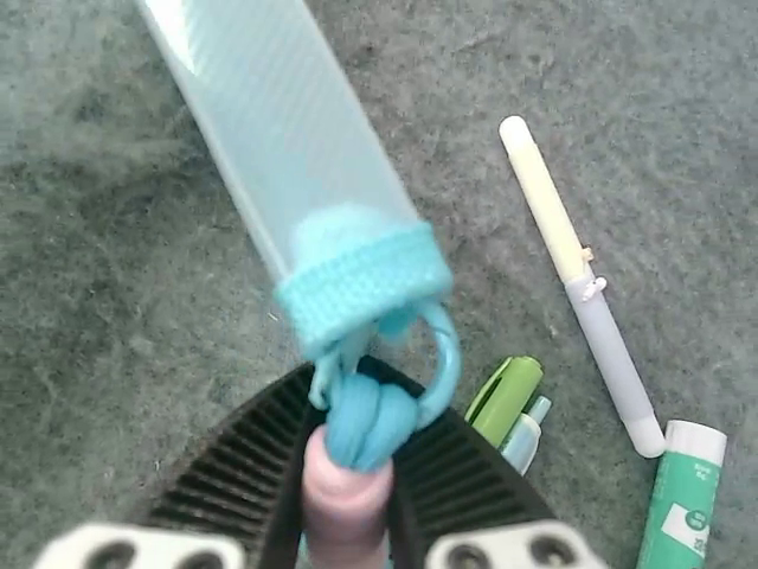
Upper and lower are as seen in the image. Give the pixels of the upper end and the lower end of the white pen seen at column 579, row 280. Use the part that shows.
column 509, row 117 and column 656, row 456
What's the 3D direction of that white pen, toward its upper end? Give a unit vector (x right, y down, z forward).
(-0.34, -0.93, 0.18)
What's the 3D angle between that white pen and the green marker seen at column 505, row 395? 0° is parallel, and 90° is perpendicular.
59 degrees
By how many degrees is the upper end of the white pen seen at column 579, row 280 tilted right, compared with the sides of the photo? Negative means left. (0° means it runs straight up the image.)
-23
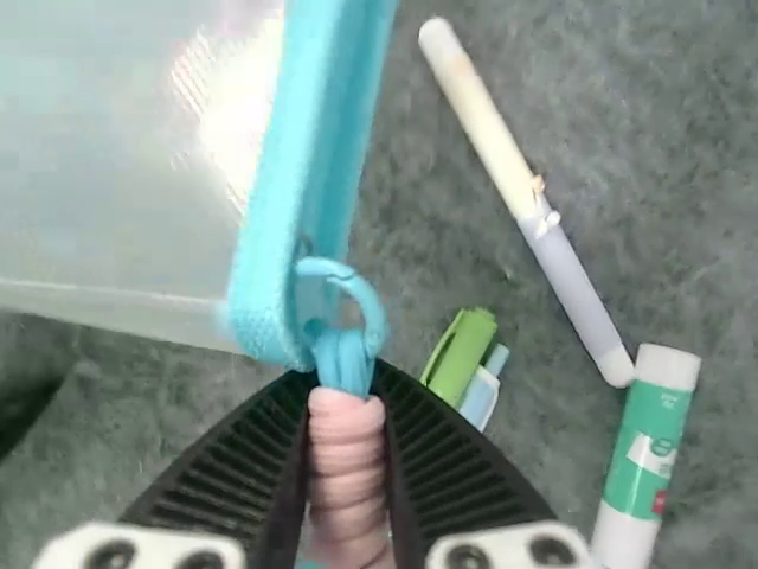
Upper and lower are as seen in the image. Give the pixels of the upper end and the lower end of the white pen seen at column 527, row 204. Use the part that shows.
column 427, row 22 and column 627, row 385
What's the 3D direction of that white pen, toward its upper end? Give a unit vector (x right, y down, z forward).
(-0.51, -0.85, -0.09)
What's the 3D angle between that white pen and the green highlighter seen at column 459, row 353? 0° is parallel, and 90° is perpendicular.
59 degrees
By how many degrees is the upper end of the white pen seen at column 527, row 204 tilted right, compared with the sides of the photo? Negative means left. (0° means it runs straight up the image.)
-29
